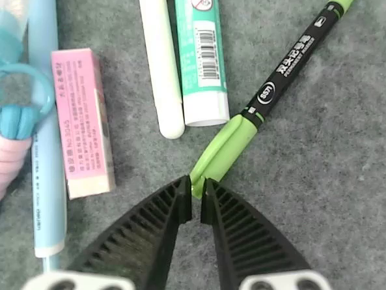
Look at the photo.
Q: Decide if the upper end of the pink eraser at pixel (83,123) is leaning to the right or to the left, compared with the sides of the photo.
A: Left.
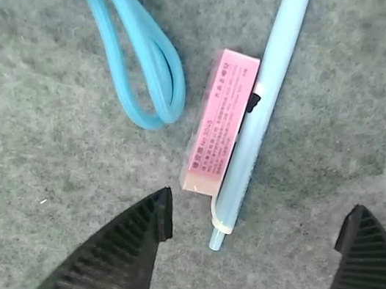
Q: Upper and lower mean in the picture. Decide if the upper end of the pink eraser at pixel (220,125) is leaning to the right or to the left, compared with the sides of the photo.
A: Right.
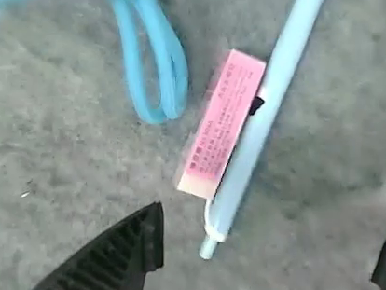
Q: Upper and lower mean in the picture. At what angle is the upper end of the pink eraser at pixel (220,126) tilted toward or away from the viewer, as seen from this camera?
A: 0 degrees.
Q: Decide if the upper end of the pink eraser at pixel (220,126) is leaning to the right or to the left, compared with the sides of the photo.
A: Right.
